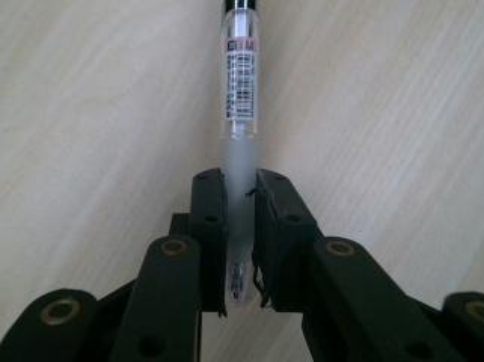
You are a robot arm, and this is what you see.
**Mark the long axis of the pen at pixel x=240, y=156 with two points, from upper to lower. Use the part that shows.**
x=240, y=0 and x=240, y=304

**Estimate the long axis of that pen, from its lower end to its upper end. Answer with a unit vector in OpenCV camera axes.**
[0.00, -1.00, -0.08]

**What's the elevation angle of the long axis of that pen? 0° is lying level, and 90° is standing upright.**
10°.

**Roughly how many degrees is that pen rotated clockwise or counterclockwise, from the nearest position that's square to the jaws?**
0°.

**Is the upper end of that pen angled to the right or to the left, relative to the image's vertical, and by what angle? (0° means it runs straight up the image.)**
0°.

